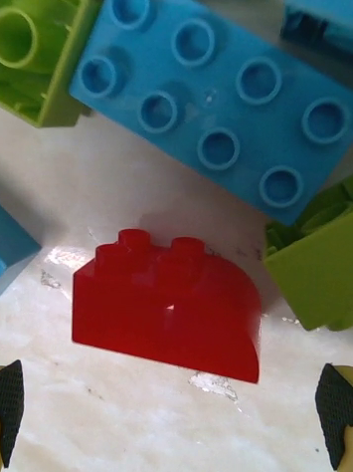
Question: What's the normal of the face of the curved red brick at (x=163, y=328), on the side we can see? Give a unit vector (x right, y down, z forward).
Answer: x=-0.21, y=0.26, z=-0.94

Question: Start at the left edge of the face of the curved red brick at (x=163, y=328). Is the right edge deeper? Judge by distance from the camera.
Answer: Nope

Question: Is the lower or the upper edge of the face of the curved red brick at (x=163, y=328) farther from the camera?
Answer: Lower

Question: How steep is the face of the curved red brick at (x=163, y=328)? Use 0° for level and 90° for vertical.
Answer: 0 degrees

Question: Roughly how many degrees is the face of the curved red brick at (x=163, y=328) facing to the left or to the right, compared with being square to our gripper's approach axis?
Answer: 14 degrees left

